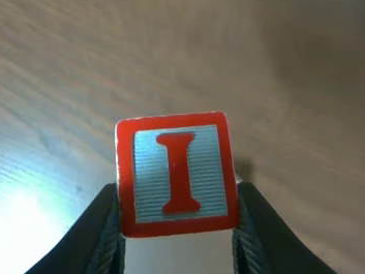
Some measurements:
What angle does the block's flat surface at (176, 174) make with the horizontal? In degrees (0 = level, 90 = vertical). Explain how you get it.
Normal (right, down, forward): [0.00, -0.08, -1.00]
Up: [0.04, 0.07, -1.00]
Result: 9°.
